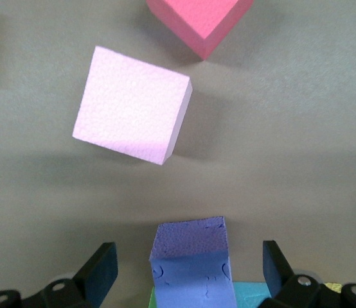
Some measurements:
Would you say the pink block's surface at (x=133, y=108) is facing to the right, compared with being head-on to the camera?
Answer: No.
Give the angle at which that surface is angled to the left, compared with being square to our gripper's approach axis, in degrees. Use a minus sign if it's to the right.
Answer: -2
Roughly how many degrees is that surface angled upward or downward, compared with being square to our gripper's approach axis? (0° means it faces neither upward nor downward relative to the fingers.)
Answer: Downward by 2 degrees.
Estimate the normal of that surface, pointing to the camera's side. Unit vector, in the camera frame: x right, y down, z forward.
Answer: [-0.08, 0.15, -0.99]
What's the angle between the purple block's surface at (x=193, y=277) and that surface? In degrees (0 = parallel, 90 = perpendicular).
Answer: 2 degrees.
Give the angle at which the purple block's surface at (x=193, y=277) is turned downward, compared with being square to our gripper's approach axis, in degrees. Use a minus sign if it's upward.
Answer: 1
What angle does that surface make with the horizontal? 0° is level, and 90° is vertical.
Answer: 2 degrees.
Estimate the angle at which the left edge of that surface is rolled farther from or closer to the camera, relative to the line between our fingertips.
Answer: 0 degrees.
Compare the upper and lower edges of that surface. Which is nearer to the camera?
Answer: The upper edge.
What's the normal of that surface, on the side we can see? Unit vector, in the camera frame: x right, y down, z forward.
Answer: [-0.11, 0.13, -0.98]
